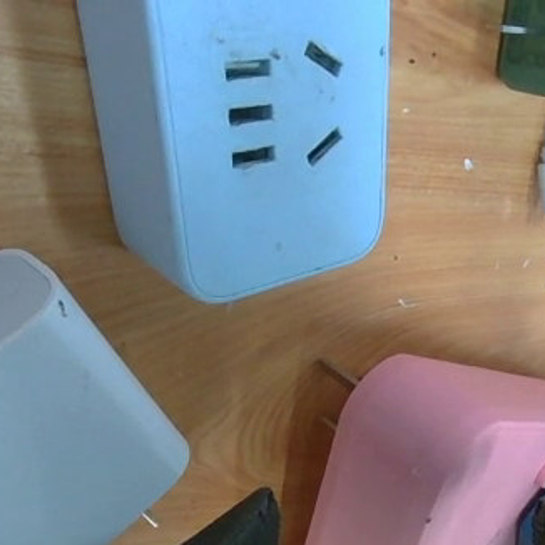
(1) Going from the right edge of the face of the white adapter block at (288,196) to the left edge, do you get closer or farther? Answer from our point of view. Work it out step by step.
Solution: Normal (right, down, forward): [0.57, 0.30, -0.77]
Result: closer
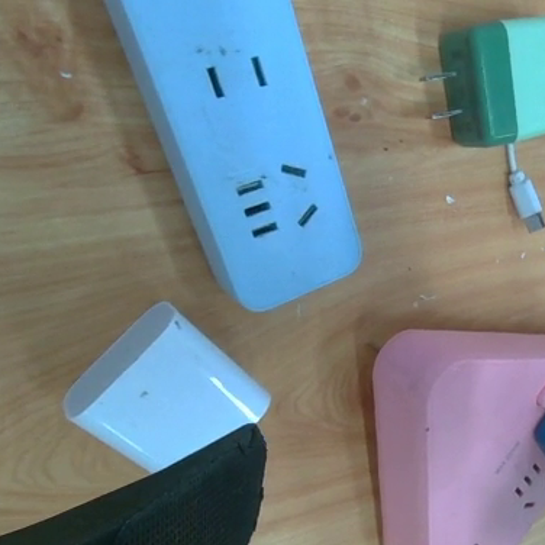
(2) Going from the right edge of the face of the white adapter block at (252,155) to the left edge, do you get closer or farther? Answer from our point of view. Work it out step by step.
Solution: Normal (right, down, forward): [0.33, 0.15, -0.93]
Result: closer
